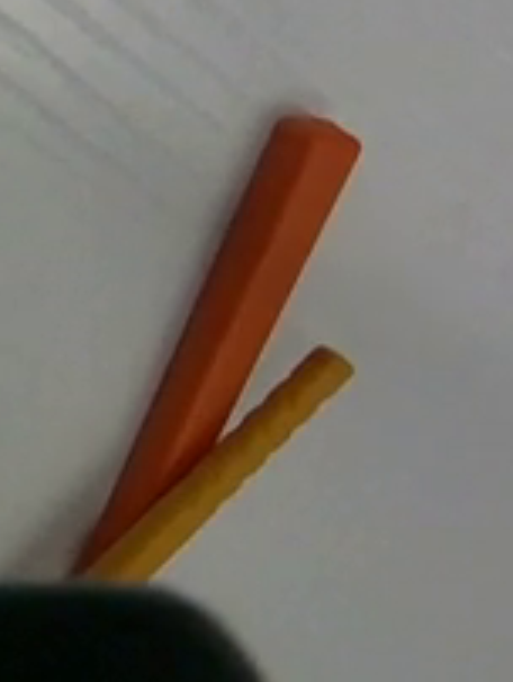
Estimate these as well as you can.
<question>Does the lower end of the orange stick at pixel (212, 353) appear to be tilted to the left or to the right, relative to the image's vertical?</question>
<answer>left</answer>
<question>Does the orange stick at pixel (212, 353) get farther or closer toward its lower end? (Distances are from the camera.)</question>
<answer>farther</answer>
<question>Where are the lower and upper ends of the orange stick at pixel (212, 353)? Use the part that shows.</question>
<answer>(99, 576) and (327, 121)</answer>
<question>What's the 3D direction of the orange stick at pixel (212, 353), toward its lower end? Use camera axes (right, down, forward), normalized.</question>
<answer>(-0.41, 0.86, 0.30)</answer>
